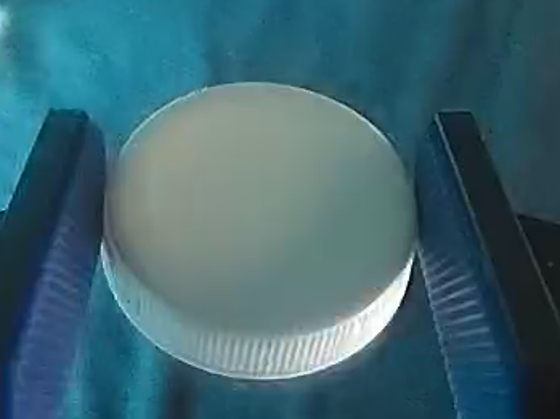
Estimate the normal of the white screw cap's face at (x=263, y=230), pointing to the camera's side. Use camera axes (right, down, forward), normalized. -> x=-0.03, y=-0.41, z=-0.91
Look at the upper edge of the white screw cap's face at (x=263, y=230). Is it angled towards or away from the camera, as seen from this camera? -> Away.
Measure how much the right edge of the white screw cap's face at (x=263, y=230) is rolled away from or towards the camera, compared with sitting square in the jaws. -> Towards by 3°.
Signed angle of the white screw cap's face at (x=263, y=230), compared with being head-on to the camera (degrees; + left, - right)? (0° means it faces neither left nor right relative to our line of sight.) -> 3
